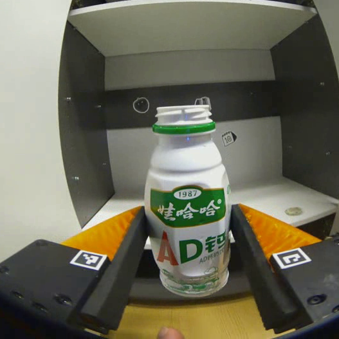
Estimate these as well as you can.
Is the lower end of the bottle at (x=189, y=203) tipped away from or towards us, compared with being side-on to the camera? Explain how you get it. Ends: lower (x=199, y=297); upper (x=181, y=105)
Axis, upper to lower (right, down, forward): x=0.08, y=0.98, z=0.19
Result: away from us
